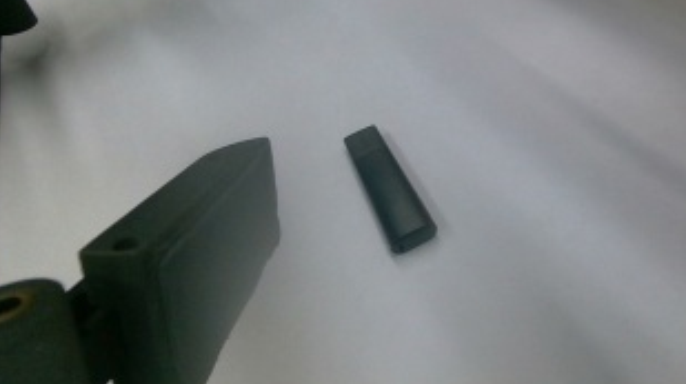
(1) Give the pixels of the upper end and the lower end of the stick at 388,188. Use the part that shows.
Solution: 359,130 and 418,247
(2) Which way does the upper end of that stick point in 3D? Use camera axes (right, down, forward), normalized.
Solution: [-0.30, -0.71, 0.63]
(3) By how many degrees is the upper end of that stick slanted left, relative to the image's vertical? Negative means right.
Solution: 27
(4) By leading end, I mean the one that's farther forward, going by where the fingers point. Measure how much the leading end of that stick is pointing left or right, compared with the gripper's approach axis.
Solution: left by 29 degrees
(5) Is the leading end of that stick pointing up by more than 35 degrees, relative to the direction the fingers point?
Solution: no
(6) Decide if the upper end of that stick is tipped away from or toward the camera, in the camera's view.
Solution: away from the camera
